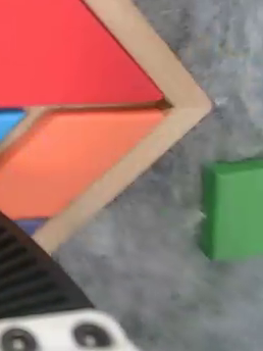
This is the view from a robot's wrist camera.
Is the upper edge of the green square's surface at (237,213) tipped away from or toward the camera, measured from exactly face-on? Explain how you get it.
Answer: Normal (right, down, forward): [0.45, 0.41, -0.79]
Result: toward the camera
